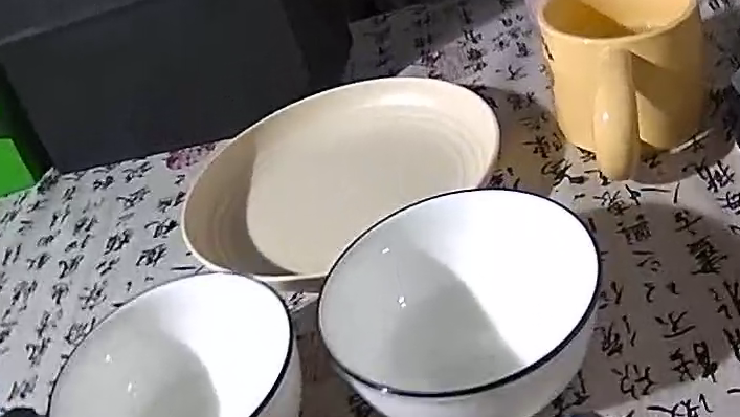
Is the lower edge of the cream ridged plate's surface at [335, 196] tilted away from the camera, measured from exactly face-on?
no

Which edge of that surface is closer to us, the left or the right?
the right edge

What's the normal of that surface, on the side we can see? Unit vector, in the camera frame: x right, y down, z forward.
[-0.30, -0.76, -0.58]

